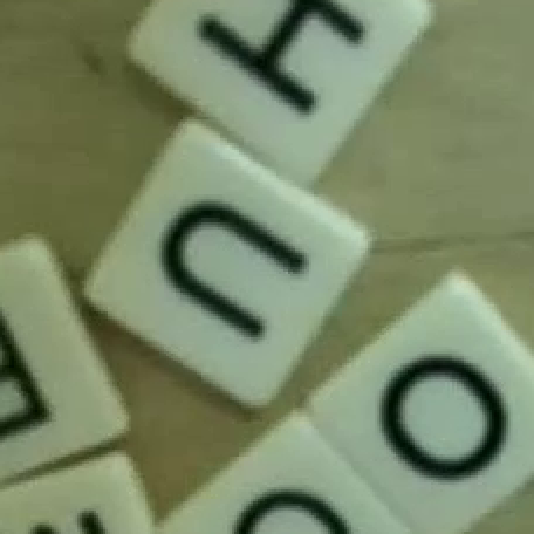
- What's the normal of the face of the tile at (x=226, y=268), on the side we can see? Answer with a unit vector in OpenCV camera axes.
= (-0.08, 0.17, -0.98)
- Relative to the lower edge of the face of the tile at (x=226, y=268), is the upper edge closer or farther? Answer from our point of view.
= Closer
